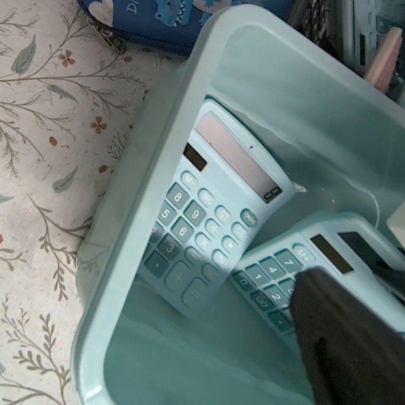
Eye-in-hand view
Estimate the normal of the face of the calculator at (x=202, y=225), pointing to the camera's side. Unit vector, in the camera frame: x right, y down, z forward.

(0.39, 0.25, -0.89)

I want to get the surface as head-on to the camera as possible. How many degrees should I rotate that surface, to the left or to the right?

Turn it 24° to the left.

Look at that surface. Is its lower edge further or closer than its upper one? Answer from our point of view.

Further.

